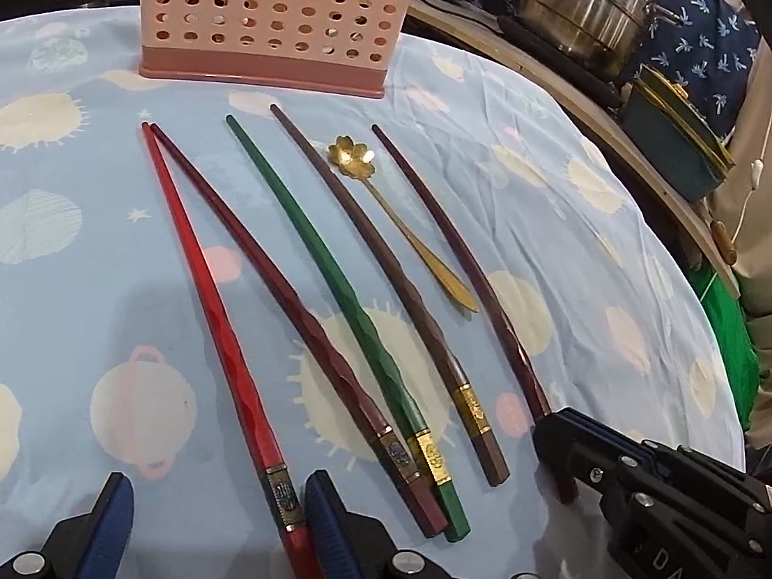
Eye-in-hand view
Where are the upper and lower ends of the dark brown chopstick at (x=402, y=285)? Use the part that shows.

(x=271, y=105) and (x=501, y=483)

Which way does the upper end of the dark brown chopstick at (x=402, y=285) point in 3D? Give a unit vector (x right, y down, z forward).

(-0.46, -0.78, 0.43)

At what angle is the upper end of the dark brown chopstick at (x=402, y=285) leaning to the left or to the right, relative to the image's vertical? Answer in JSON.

{"direction": "left", "degrees": 31}

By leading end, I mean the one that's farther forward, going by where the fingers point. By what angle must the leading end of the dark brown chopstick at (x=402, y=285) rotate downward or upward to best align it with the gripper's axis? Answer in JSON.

{"turn": "down", "degrees": 48}

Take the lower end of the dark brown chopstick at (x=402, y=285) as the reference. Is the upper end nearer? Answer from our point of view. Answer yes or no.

no

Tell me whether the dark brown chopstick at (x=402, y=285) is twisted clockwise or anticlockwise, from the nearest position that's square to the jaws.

anticlockwise

